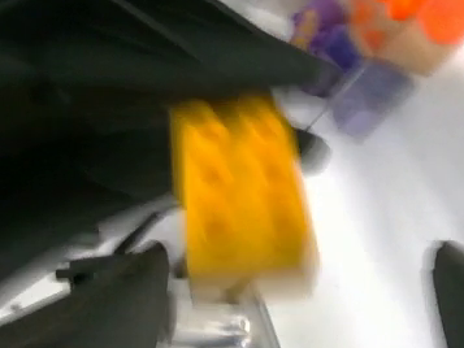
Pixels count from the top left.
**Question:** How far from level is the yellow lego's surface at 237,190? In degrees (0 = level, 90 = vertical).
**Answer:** 49 degrees

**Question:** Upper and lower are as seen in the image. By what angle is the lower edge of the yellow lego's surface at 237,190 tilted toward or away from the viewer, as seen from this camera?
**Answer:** 28 degrees toward

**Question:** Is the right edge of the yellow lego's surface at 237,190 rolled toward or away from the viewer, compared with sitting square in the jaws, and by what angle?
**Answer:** 0 degrees

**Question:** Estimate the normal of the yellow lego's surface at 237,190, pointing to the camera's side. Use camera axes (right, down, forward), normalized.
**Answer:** x=-0.13, y=-0.50, z=-0.86

